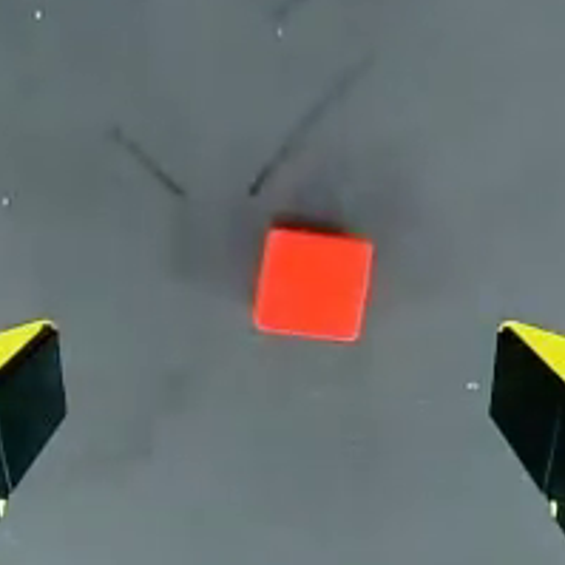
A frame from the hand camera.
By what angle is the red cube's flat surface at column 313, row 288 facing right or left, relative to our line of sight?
5° right
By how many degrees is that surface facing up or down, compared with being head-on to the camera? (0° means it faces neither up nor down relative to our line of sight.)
7° down
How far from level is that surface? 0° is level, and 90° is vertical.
1°
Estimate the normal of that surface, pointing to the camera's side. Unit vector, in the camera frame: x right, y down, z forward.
[0.03, 0.11, -0.99]
